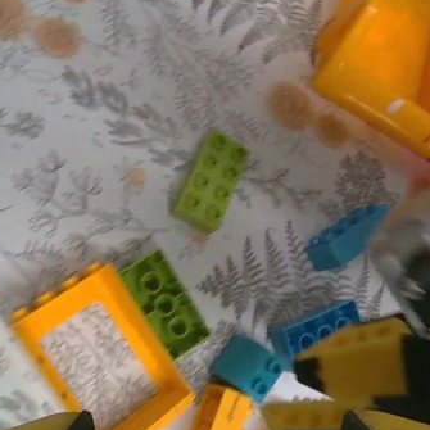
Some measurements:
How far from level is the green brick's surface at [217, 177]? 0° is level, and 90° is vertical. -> 1 degree
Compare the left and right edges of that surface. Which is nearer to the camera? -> the left edge
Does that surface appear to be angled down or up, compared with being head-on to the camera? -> up
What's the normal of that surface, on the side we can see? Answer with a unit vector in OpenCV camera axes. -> x=0.38, y=-0.22, z=-0.90
